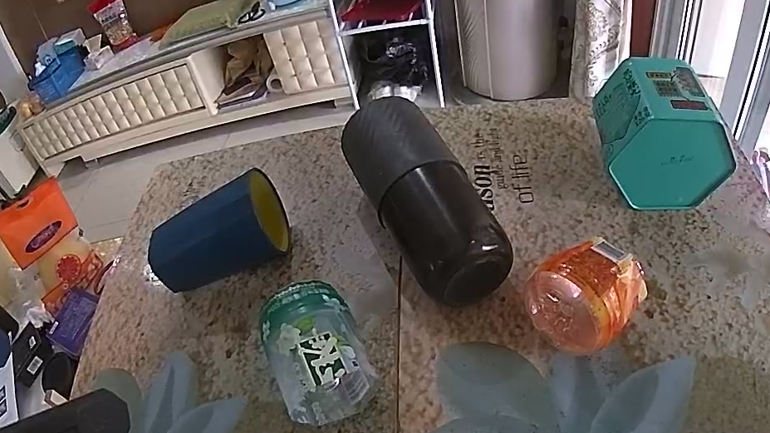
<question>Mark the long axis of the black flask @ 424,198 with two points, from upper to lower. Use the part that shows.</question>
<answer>365,98 and 484,299</answer>
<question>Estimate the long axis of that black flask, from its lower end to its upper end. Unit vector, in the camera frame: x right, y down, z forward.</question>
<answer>x=-0.38, y=-0.72, z=0.58</answer>
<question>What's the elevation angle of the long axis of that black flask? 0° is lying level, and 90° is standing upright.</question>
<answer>10°.</answer>
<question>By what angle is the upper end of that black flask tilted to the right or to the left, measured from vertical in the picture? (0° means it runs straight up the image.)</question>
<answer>31° left.</answer>
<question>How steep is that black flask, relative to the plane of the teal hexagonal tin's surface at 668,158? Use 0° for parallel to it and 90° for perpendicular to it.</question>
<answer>62°.</answer>
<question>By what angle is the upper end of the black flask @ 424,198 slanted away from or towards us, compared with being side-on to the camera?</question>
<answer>37° away.</answer>
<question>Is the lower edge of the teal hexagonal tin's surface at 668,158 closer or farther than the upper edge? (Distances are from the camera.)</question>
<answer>Farther.</answer>
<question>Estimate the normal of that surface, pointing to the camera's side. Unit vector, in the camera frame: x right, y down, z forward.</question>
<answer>x=-0.09, y=0.74, z=-0.66</answer>
